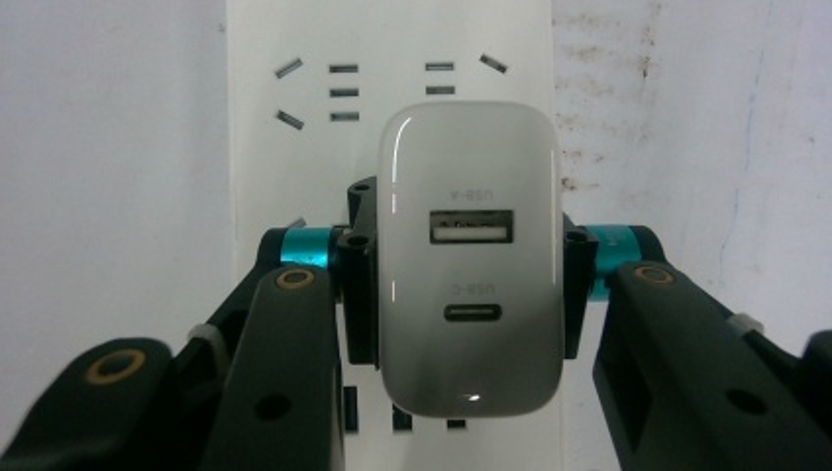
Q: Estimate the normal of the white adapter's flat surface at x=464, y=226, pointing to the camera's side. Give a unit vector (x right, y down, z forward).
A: [-0.06, -0.01, -1.00]
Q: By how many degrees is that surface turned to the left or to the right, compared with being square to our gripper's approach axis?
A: 4° left
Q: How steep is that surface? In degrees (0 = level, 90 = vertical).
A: 5°
